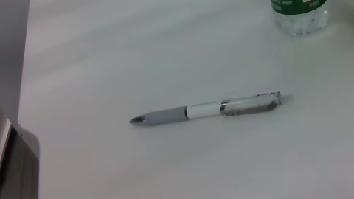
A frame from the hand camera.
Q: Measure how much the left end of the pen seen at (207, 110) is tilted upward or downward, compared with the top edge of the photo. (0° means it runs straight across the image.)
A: 7 degrees downward
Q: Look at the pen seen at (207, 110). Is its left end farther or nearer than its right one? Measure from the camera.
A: farther
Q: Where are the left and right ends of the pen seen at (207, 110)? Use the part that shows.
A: (129, 120) and (281, 101)
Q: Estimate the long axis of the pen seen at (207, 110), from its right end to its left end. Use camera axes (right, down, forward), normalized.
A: [-0.93, 0.12, 0.35]
